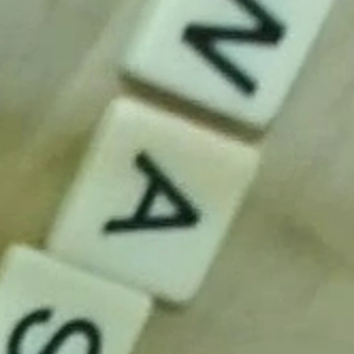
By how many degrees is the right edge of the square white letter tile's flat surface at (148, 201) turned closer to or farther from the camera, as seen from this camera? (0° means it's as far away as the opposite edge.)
24° farther
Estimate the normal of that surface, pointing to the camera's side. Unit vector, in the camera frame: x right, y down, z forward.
(0.41, 0.16, -0.90)
